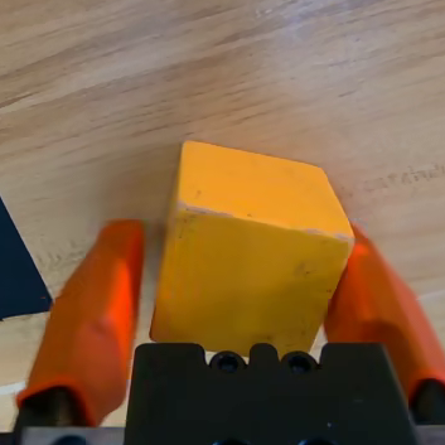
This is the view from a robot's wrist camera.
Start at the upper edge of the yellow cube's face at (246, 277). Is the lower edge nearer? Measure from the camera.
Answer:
no
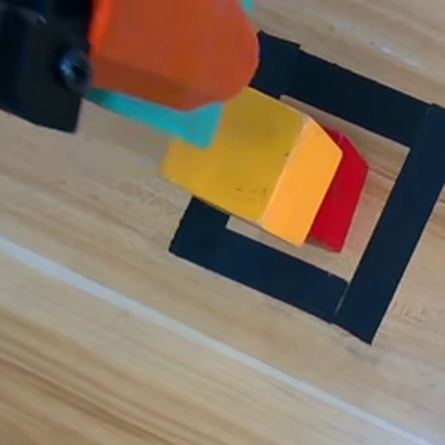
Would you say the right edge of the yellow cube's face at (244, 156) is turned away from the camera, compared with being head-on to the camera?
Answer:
no
